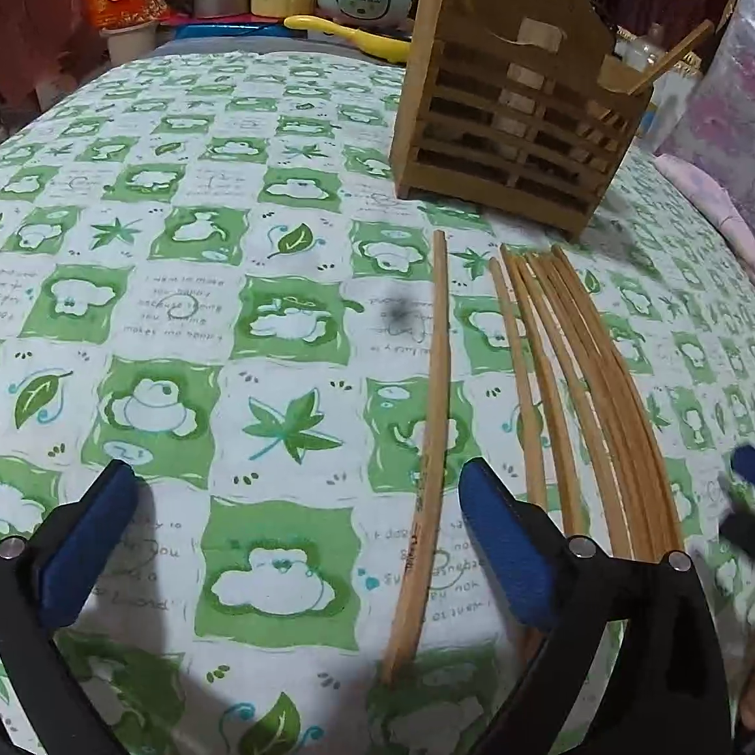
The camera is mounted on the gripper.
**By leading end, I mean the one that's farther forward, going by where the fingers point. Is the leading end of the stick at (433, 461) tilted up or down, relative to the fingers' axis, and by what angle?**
Up by 37 deg.

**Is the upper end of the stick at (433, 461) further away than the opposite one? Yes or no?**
Yes.

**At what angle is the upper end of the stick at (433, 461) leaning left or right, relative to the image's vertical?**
Right by 6 deg.

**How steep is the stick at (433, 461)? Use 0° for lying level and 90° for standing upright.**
0 deg.

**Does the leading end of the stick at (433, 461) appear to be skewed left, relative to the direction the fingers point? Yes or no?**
No.

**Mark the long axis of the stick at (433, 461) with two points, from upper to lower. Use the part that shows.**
(440, 230) and (393, 686)

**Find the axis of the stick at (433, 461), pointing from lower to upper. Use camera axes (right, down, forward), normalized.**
x=0.13, y=-0.80, z=0.58

